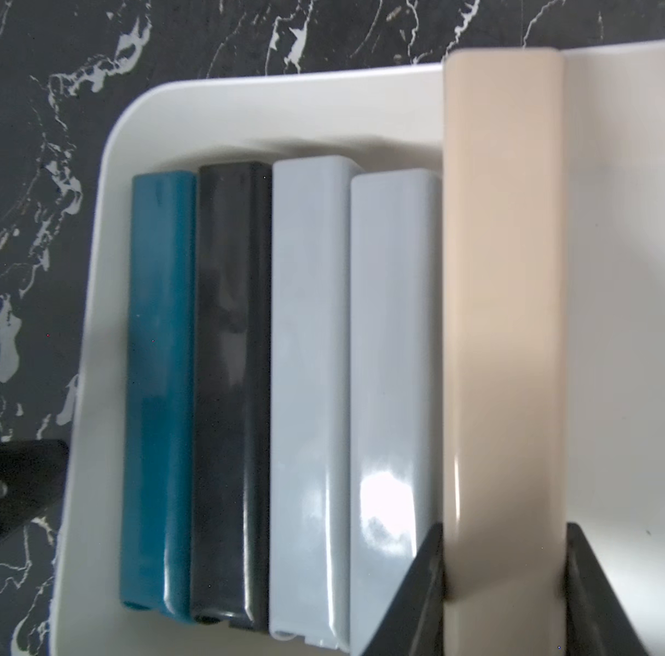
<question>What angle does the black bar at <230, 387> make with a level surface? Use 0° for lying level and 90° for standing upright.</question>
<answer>1°</answer>
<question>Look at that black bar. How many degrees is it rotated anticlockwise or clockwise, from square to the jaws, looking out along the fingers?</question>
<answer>4° anticlockwise</answer>
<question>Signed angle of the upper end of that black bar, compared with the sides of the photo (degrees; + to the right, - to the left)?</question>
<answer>0</answer>
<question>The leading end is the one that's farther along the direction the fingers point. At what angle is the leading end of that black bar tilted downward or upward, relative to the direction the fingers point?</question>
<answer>60° upward</answer>
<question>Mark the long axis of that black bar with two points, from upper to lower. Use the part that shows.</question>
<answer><231, 156> and <231, 644></answer>
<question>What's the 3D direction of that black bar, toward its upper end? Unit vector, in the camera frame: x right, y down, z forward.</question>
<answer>x=-0.01, y=-1.00, z=0.09</answer>
